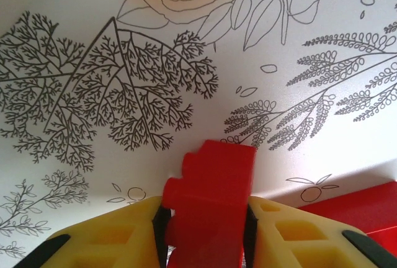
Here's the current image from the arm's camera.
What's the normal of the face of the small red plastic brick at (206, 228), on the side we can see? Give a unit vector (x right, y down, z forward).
[-0.17, 0.39, -0.90]
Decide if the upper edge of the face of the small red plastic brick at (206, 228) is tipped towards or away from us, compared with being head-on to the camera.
Towards.
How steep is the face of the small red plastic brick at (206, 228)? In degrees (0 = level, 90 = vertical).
10°.
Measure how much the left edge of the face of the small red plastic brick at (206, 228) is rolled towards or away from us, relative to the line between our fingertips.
9° away.
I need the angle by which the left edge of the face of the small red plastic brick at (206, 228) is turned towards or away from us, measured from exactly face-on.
12° away.
